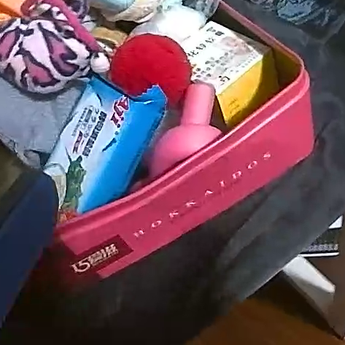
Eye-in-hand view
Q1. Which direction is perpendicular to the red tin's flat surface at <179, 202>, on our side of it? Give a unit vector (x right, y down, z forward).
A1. (0.45, 0.69, -0.56)

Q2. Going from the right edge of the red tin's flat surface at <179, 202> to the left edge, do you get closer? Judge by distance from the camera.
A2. yes

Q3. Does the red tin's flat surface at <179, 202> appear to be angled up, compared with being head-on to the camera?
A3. no

